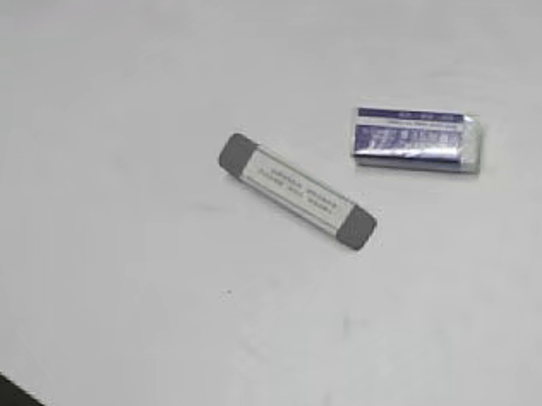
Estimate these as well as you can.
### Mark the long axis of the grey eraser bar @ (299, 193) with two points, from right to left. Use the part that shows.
(370, 236) and (224, 147)

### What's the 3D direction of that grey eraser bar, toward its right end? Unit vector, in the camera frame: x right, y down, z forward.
(0.79, 0.48, -0.39)

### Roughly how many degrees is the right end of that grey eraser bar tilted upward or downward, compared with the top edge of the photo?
Down by 31°.

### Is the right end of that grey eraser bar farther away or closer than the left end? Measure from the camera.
Closer.

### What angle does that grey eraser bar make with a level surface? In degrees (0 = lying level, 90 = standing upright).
0°.

